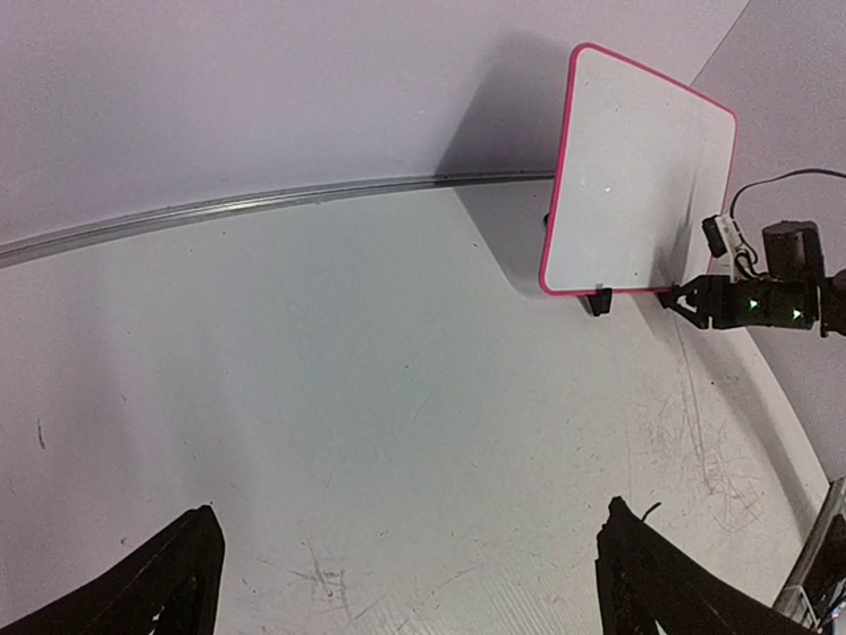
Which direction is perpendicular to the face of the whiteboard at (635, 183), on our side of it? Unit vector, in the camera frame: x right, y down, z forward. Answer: [0.39, 0.40, -0.83]
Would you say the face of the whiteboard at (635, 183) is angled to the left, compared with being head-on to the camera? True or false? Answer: False
